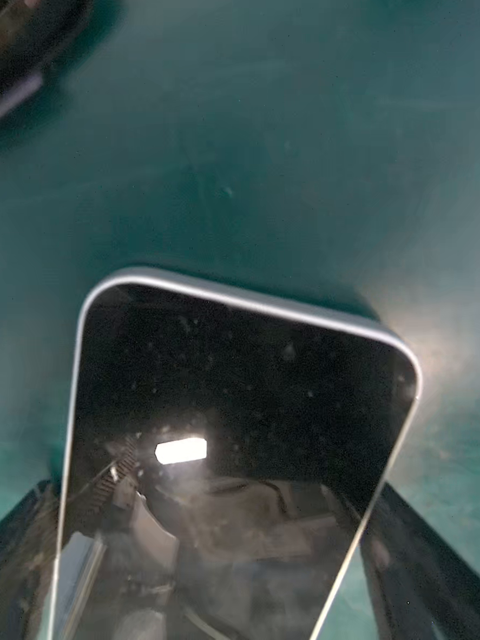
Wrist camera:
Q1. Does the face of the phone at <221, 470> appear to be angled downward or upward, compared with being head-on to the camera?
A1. Down.

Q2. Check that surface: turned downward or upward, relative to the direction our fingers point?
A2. Up.

